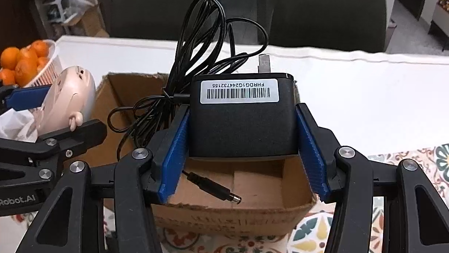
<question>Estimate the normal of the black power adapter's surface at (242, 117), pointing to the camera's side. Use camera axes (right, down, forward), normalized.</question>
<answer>x=-0.14, y=-0.17, z=-0.98</answer>
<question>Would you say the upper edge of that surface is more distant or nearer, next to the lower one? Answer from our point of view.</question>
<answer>More distant.</answer>
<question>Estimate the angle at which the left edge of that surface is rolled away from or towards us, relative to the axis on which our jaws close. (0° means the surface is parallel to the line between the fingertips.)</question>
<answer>Away by 4°.</answer>
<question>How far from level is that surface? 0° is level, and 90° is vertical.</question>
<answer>26°.</answer>
